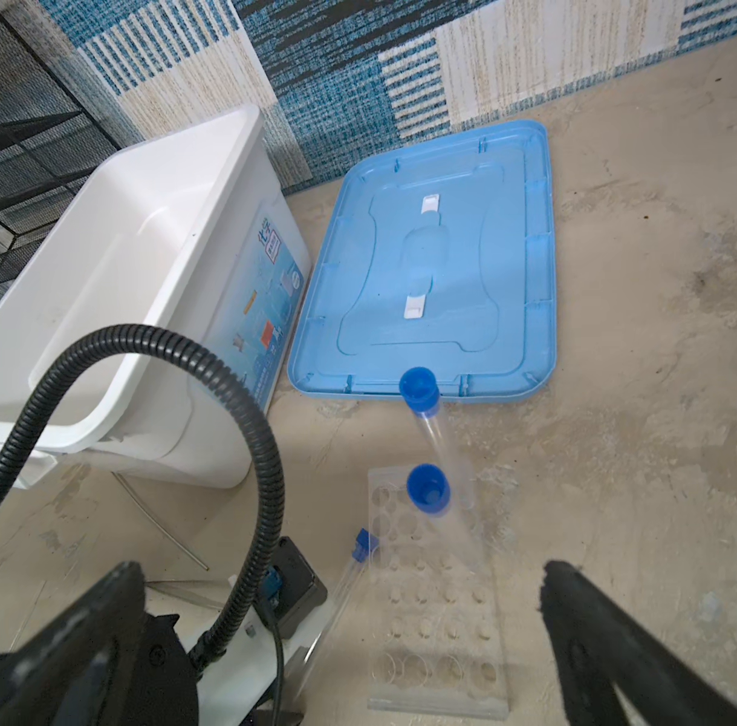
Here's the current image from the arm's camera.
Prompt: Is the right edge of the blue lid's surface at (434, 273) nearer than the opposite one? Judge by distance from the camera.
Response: Yes

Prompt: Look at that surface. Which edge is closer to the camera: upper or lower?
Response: The lower edge

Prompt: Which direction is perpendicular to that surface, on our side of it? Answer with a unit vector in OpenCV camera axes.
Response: (-0.34, -0.51, -0.79)

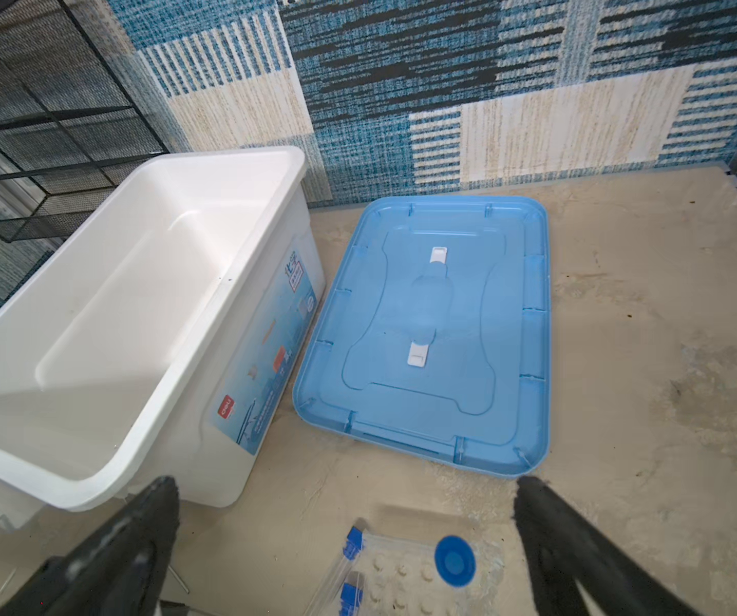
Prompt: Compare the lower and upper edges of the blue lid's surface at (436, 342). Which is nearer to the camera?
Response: The lower edge

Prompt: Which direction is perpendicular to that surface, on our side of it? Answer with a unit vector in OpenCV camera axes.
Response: (-0.19, -0.59, -0.78)

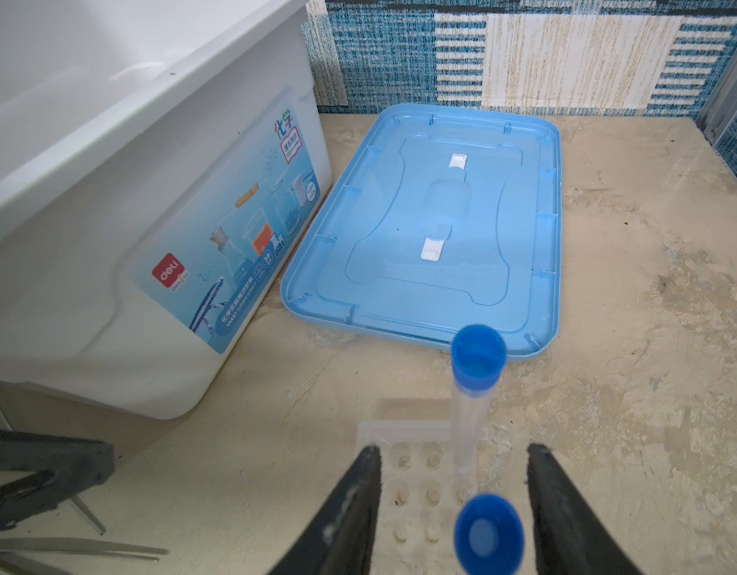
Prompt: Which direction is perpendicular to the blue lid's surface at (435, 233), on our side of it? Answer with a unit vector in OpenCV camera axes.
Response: (-0.21, -0.57, -0.79)

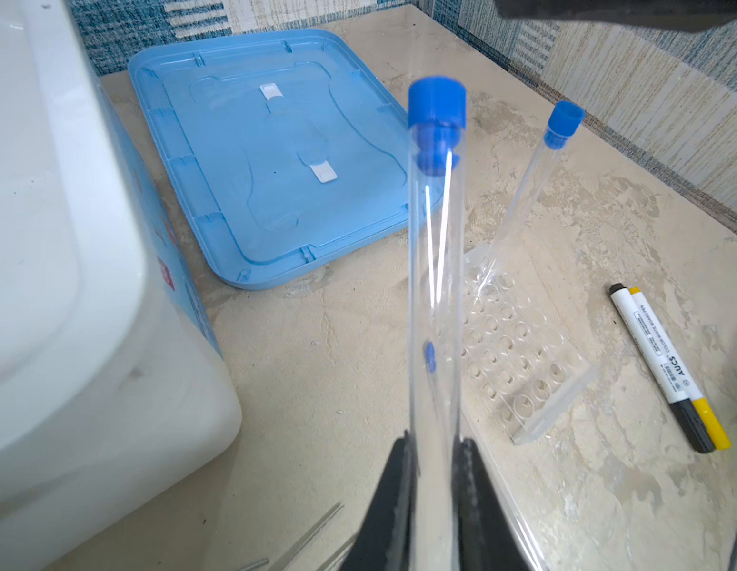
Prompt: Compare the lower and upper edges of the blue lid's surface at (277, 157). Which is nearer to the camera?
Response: The lower edge

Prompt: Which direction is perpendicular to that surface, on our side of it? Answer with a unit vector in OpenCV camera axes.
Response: (-0.01, -0.50, -0.87)

